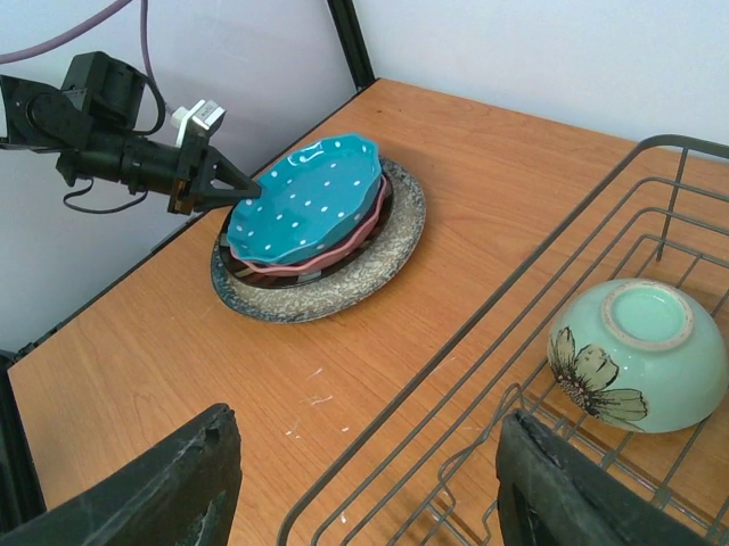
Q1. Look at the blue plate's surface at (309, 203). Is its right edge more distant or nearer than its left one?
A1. nearer

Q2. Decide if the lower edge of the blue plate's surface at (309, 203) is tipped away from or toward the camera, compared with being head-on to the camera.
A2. toward

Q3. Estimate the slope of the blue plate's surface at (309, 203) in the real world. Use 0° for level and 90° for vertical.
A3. 9°

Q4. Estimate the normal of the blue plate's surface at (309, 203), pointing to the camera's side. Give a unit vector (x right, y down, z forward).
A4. [-0.43, -0.60, -0.67]

